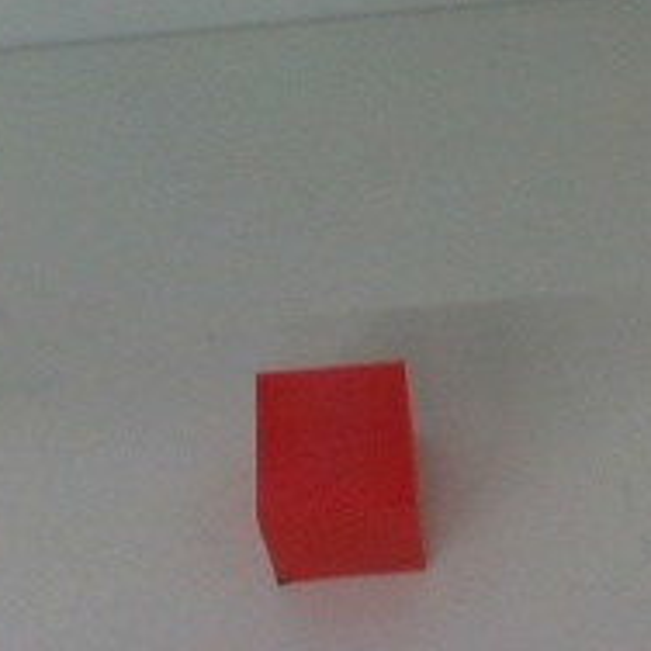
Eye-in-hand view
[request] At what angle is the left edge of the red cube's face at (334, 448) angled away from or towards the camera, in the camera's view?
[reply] away by 5 degrees
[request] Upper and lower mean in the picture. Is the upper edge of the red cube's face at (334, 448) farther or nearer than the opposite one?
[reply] farther
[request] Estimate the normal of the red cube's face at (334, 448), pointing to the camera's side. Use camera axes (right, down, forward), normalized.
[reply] [-0.09, -0.50, -0.86]
